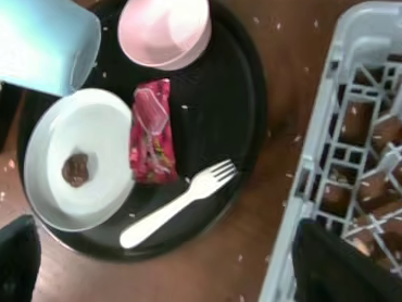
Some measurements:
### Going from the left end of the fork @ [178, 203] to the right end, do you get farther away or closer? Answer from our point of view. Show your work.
Ends: right [233, 164]; left [121, 244]
Axis, left to right (right, down, forward): (0.79, -0.58, -0.20)
Result: closer

